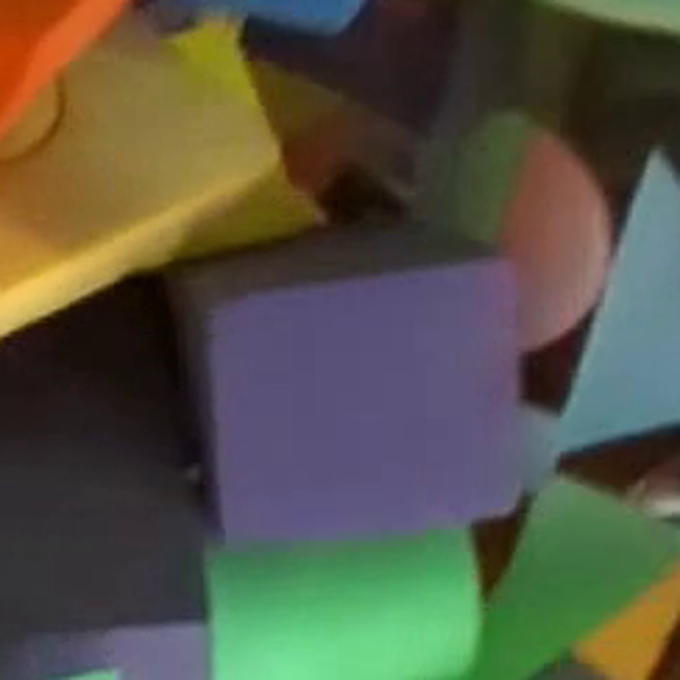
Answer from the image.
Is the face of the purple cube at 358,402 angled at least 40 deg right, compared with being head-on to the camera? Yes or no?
No.
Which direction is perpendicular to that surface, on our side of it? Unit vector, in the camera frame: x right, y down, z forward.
x=0.49, y=0.06, z=-0.87
